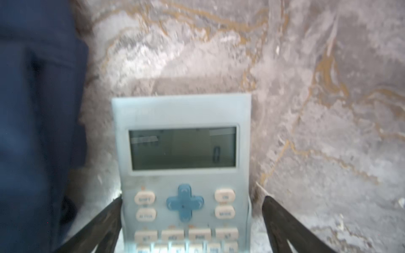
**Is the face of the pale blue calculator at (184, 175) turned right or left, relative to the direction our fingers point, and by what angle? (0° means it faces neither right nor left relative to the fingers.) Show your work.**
Normal (right, down, forward): x=0.08, y=0.13, z=-0.99
Fingers: x=-0.07, y=-0.47, z=0.88
Result: 0 degrees

